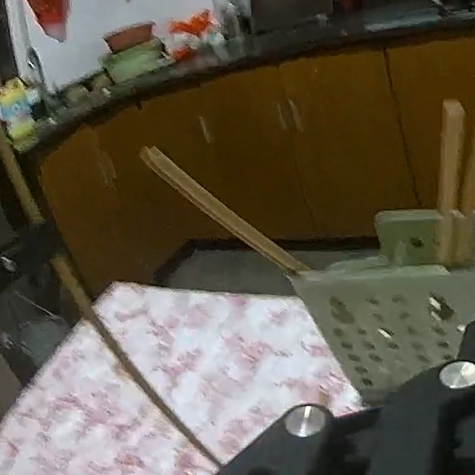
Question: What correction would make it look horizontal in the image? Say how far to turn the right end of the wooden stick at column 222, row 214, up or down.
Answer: turn it 38 degrees up

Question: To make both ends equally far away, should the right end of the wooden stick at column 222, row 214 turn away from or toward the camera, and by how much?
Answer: turn it 22 degrees toward the camera

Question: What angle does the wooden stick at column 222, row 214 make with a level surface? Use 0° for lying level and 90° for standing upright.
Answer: 60 degrees

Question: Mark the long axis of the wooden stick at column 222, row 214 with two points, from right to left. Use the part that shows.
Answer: column 306, row 275 and column 142, row 148

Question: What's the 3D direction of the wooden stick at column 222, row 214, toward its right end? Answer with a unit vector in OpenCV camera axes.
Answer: [0.76, 0.51, 0.41]

